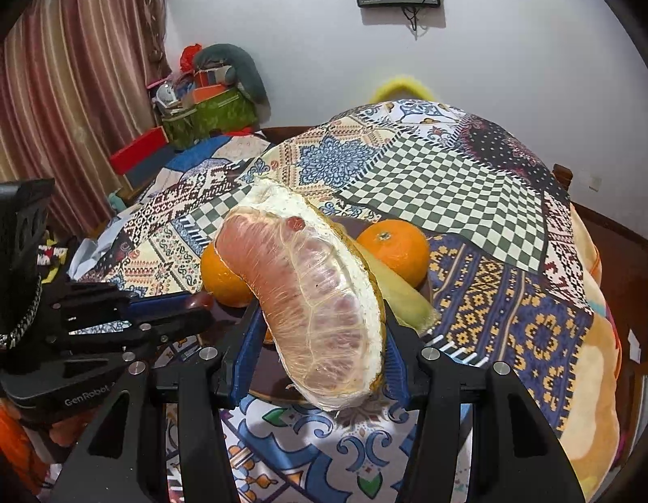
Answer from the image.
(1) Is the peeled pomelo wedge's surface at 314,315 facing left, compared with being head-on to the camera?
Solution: Yes.
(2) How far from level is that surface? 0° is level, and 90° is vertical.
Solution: 37°.
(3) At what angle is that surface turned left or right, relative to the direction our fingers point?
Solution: Left by 28°.
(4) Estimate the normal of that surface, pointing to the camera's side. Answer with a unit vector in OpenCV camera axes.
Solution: x=-0.40, y=-0.17, z=-0.90
